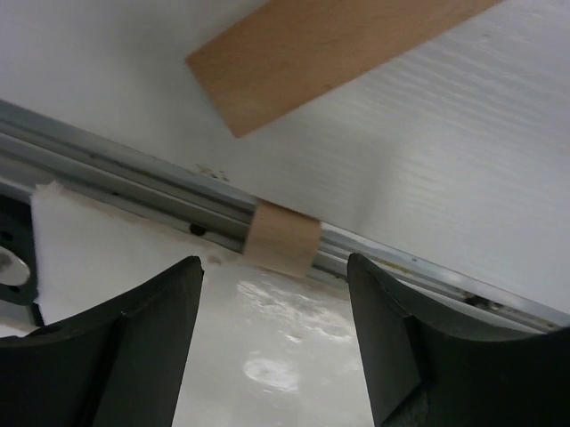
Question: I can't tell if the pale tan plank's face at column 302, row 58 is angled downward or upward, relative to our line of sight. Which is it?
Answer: Downward.

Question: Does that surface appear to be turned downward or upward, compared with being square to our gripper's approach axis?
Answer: Upward.

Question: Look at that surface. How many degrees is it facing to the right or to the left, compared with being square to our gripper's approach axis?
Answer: 7° to the left.

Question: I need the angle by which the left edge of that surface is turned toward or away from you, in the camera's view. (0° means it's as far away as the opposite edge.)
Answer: 5° away from me.

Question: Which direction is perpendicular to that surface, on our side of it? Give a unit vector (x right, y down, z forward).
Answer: [-0.12, 0.54, -0.83]

